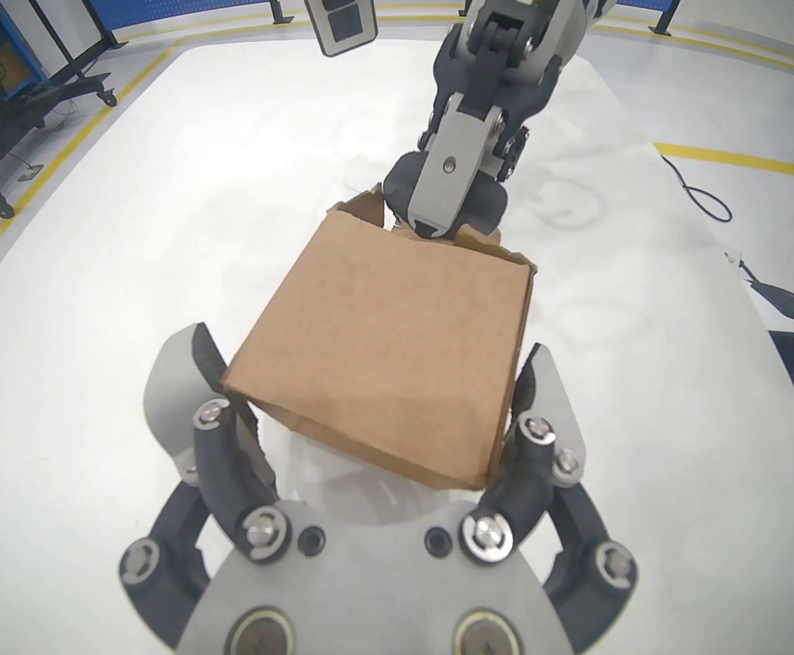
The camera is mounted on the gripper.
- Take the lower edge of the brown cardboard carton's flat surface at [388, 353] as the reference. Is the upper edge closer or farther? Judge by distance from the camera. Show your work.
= Normal (right, down, forward): x=0.02, y=-0.49, z=-0.87
Result: Farther.
